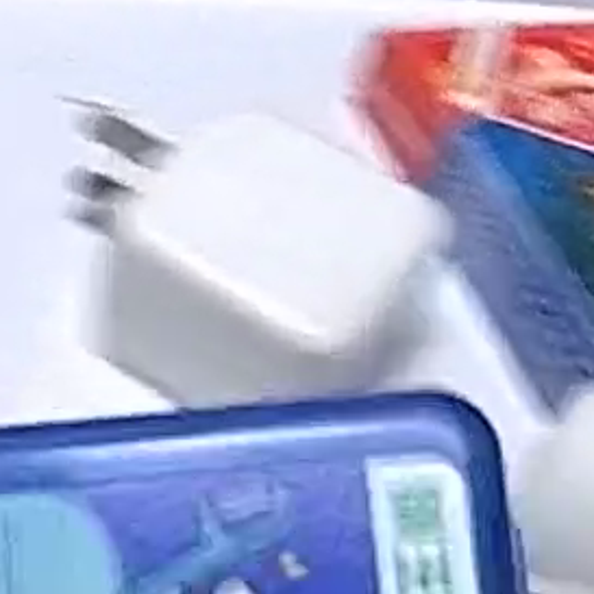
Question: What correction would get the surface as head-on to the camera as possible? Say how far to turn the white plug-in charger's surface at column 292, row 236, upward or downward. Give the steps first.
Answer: Normal (right, down, forward): [0.22, -0.63, -0.74]
Result: turn it 43° down

